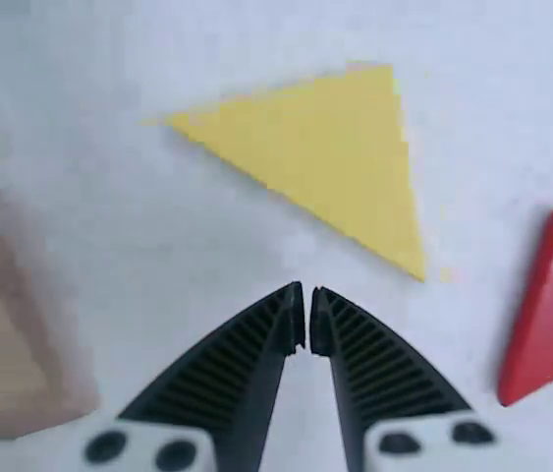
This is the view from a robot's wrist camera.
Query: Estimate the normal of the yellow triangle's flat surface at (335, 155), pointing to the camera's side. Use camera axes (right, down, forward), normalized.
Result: (-0.12, 0.21, -0.97)
